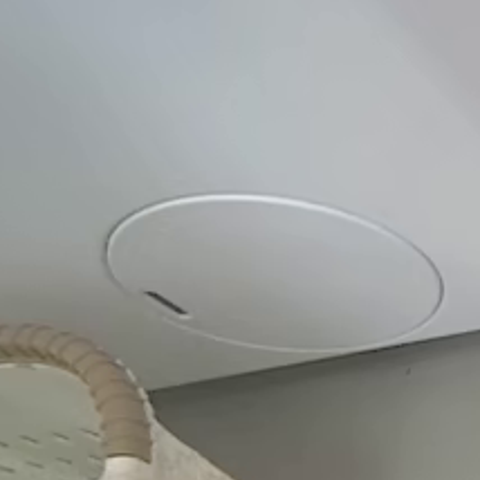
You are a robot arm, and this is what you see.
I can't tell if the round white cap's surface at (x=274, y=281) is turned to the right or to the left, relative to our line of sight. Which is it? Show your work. Normal (right, down, forward): x=-0.18, y=0.84, z=-0.52
Result: To the left.
